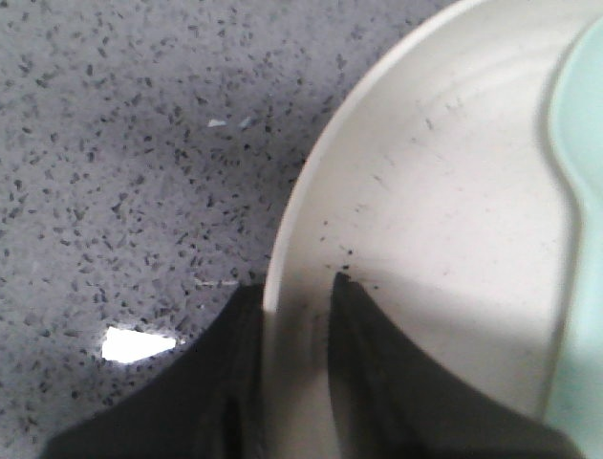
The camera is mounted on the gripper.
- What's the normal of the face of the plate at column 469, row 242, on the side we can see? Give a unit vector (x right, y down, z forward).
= x=0.05, y=0.00, z=-1.00
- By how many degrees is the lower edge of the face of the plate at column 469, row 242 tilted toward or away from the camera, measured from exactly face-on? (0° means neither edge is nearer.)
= away by 1°
